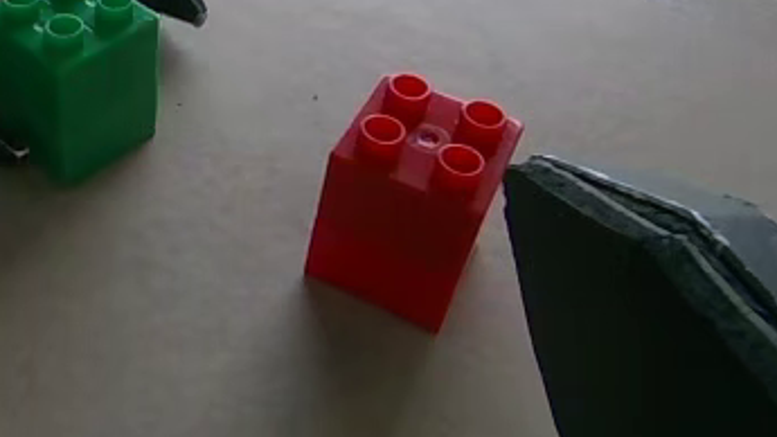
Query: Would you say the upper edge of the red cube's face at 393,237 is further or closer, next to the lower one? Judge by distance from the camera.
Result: closer
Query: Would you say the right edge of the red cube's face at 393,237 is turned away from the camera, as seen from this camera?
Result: no
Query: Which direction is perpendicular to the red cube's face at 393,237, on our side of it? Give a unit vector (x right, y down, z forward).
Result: [-0.31, 0.64, -0.70]
